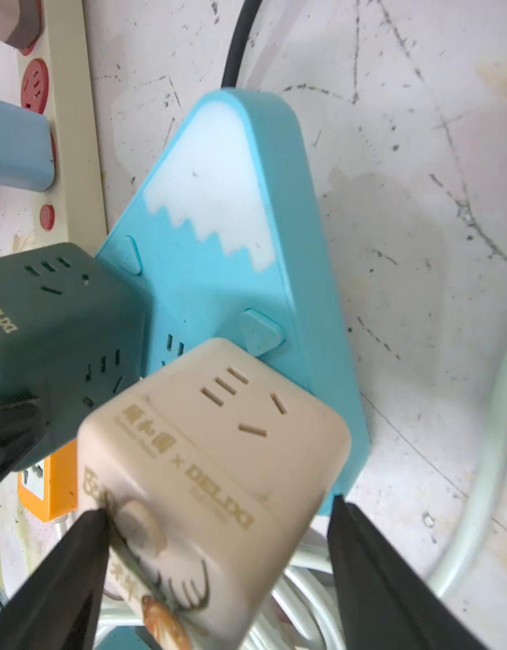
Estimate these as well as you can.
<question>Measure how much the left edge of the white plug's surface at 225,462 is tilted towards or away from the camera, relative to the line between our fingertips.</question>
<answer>towards by 11 deg</answer>
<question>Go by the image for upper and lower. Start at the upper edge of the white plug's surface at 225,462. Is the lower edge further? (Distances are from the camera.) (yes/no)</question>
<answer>no</answer>
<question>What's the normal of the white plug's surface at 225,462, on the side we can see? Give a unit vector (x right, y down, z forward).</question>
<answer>x=0.26, y=-0.78, z=-0.57</answer>
